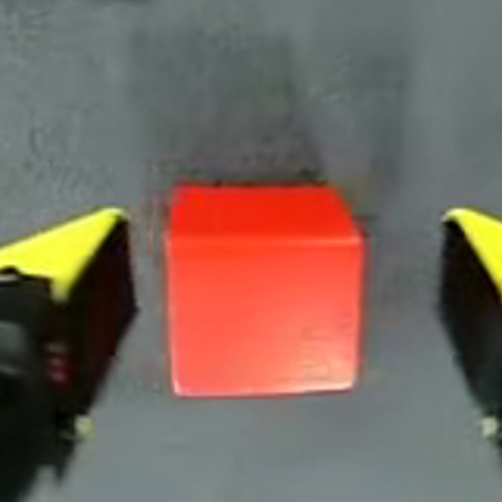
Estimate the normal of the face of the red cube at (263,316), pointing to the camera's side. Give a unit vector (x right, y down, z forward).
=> (0.05, 0.38, -0.92)
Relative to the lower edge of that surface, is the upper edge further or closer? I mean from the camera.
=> closer
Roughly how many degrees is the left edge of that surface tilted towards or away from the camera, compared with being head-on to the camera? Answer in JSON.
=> {"direction": "towards", "degrees": 4}
